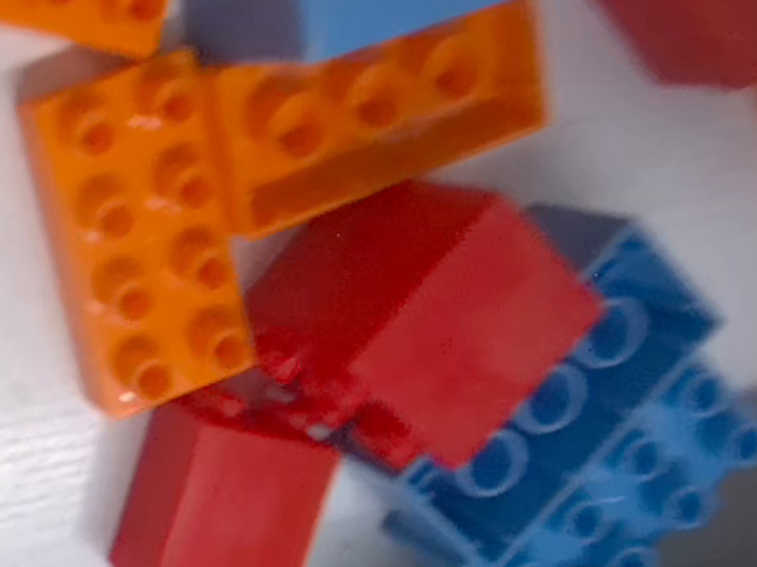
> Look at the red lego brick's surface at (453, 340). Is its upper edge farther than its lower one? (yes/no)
no
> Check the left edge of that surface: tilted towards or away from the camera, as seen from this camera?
towards
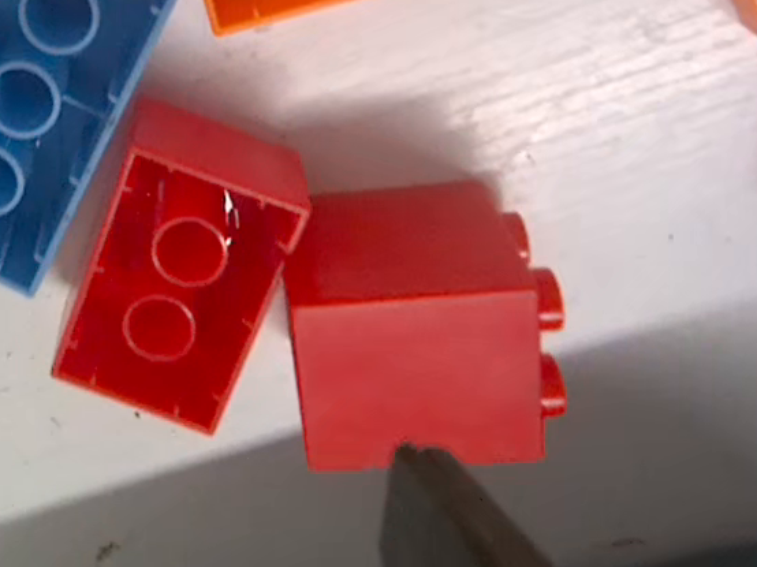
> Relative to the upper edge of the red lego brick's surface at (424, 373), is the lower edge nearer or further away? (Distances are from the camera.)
further away
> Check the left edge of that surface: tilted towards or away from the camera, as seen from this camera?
towards
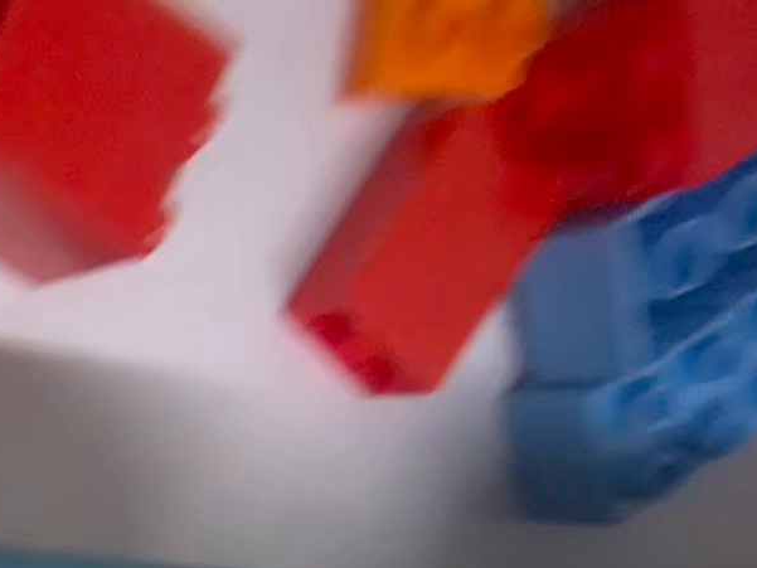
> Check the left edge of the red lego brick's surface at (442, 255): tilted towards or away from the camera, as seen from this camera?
towards
